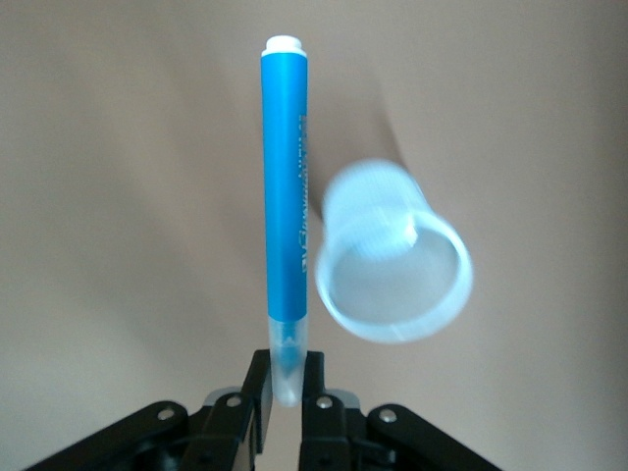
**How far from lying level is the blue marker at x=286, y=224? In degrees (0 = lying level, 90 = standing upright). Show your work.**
Ends: upper x=282, y=36; lower x=291, y=405
Axis, lower to upper (right, down, forward): x=0.00, y=-0.95, z=-0.32
Up: x=0.00, y=0.49, z=-0.87
Result: 10°

